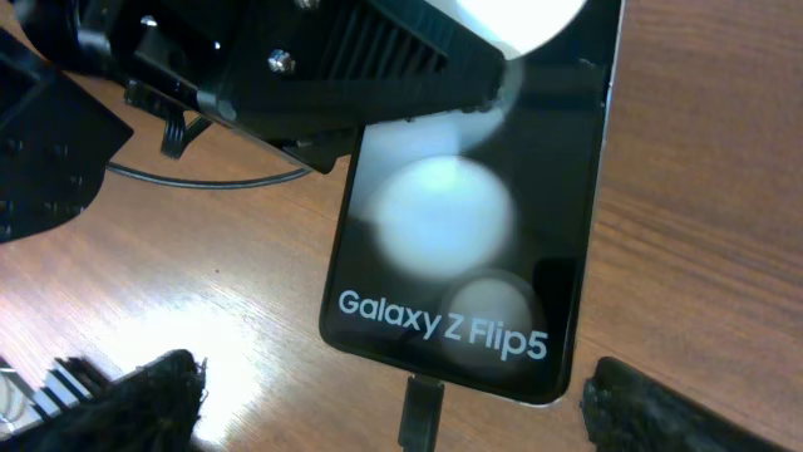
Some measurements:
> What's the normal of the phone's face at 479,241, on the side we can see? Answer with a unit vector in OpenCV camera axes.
(-0.32, -0.15, -0.94)
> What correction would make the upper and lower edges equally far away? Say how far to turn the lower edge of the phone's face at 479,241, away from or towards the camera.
Turn it 7° away from the camera.
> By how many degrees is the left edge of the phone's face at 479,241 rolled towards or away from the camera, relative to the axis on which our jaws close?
19° away from the camera.
